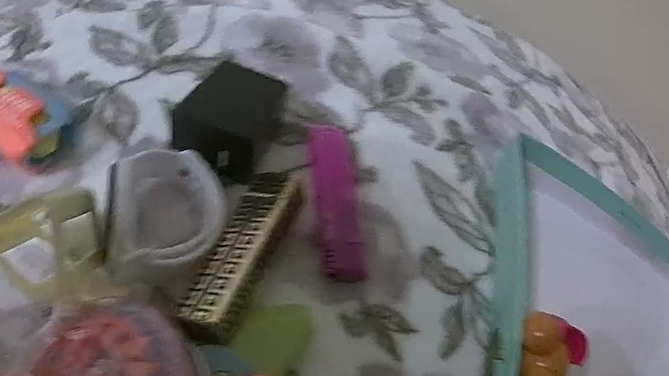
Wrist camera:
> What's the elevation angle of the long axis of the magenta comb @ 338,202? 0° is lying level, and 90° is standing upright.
1 degree.
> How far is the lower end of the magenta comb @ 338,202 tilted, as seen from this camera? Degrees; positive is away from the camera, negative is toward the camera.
-35
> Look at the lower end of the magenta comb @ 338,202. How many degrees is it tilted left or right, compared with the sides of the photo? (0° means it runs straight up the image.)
8 degrees right.
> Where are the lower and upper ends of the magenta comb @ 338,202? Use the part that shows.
347,282 and 325,124
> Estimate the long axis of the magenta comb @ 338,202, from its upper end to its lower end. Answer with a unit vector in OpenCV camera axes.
[0.11, 0.80, -0.59]
